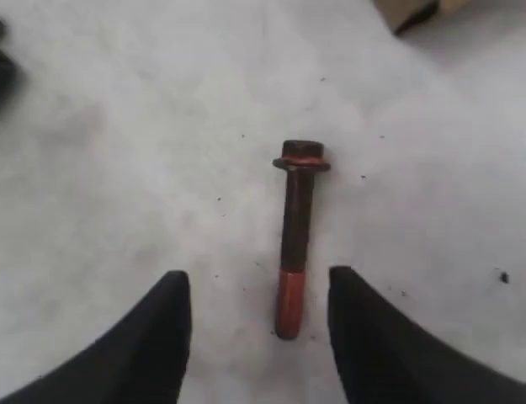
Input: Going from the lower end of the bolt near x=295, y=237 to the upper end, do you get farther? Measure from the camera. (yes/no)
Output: no
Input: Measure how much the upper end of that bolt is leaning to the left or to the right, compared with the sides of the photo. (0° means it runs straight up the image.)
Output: to the right by 5°
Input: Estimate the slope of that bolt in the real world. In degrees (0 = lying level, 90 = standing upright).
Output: 5°
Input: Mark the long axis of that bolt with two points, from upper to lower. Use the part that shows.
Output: x=304, y=140 and x=287, y=340
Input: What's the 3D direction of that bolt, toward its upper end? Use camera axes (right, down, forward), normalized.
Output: x=0.07, y=-0.98, z=-0.20
